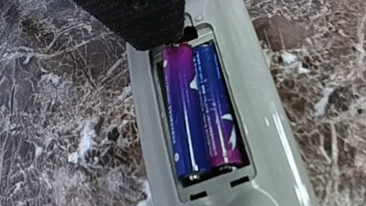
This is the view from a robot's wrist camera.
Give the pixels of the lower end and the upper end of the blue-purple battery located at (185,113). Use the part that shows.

(195,181) and (176,44)

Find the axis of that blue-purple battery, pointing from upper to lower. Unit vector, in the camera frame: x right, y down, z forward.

x=0.12, y=0.88, z=-0.46

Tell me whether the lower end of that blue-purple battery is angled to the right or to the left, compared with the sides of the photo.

Right.

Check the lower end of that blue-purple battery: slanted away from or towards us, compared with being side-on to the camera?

Towards.

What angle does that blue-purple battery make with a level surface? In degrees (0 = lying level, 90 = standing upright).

0 degrees.

